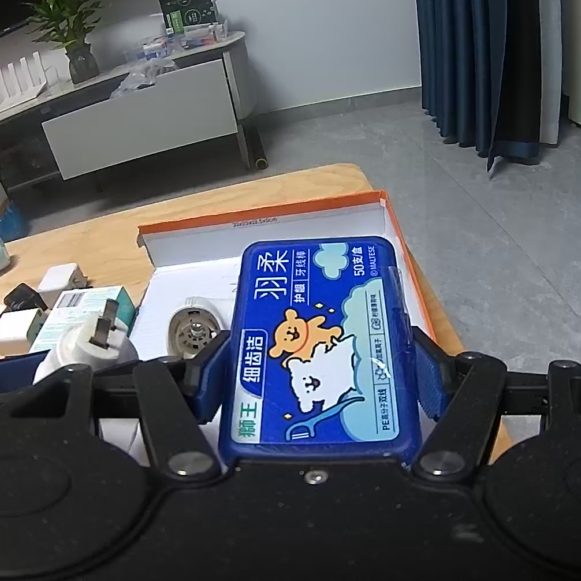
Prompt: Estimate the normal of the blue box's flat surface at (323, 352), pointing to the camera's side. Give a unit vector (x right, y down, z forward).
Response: (-0.11, -0.61, -0.79)

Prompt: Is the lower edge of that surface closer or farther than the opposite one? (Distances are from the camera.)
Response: closer

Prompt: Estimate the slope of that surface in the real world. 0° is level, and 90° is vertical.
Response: 11 deg

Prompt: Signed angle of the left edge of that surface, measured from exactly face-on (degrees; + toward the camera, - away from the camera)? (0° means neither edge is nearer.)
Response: -3

